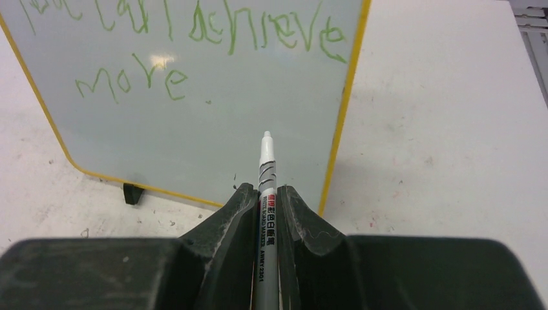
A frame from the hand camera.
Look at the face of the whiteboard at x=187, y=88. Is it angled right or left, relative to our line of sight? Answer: left
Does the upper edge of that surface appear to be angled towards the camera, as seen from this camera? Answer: yes
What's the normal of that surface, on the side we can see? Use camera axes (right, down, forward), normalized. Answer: [-0.26, 0.55, -0.79]
